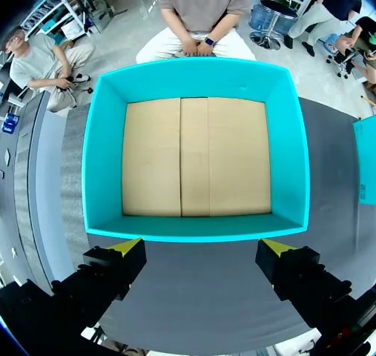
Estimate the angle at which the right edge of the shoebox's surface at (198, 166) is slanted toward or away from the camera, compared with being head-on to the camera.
0 degrees
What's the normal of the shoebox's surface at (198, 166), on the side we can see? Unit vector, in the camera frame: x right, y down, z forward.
(-0.07, -0.03, -1.00)
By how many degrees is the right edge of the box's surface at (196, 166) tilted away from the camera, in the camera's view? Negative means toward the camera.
-1
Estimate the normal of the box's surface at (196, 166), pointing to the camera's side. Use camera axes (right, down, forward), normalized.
(-0.07, -0.03, -1.00)
